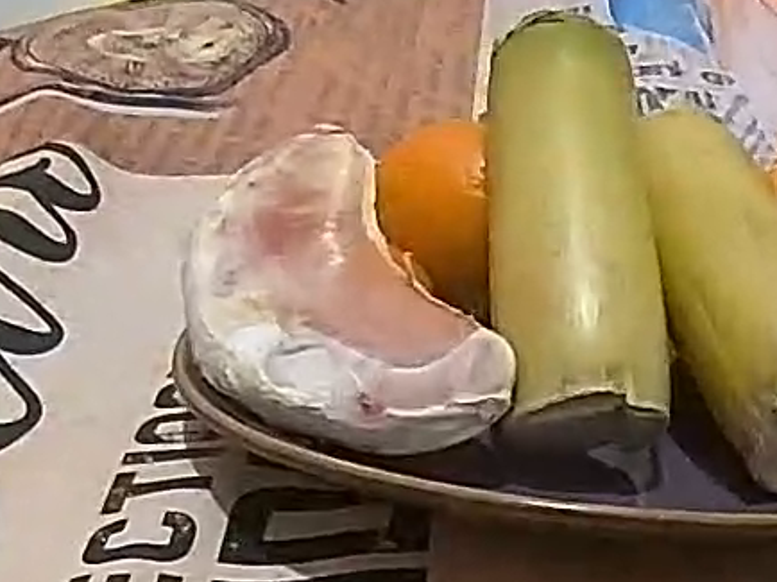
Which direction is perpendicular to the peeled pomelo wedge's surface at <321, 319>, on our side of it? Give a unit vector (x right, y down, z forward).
[-0.18, -0.72, -0.67]

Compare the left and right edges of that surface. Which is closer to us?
The right edge.

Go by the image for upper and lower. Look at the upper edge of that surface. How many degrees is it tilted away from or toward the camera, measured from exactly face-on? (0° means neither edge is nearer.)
46 deg away from the camera.

